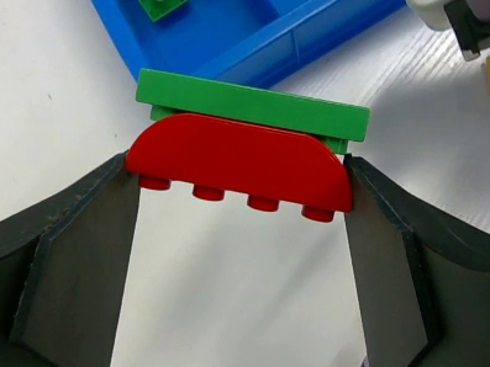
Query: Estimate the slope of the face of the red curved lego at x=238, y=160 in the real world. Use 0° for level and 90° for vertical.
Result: 22 degrees
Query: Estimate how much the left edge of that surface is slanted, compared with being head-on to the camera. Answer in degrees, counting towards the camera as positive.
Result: -6
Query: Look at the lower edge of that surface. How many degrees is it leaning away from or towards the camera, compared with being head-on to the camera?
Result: 13 degrees away
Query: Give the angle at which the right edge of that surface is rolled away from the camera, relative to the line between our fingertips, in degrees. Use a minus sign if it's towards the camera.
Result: -3
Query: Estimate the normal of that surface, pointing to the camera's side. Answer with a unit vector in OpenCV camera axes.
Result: [-0.09, 0.27, -0.96]
